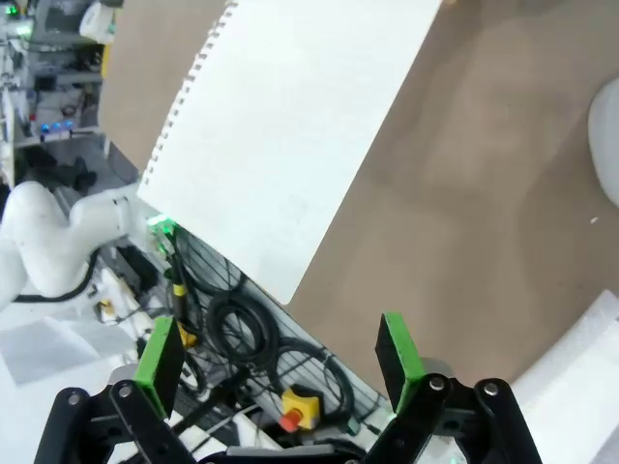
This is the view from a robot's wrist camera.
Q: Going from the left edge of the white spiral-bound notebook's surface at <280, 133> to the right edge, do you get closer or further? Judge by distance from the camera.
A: Closer
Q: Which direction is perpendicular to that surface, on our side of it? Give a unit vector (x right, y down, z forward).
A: [-0.33, 0.00, -0.94]
